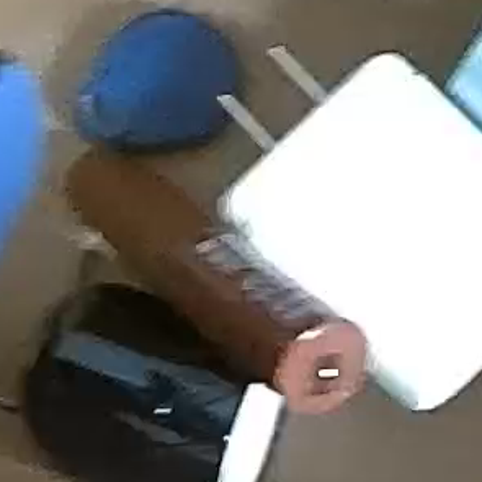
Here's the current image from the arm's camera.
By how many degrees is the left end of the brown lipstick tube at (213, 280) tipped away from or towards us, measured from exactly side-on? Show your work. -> Ends: left (84, 152); right (350, 400)
Axis, right to left (right, down, forward): (-0.54, -0.48, 0.69)
Result: away from us by 45°
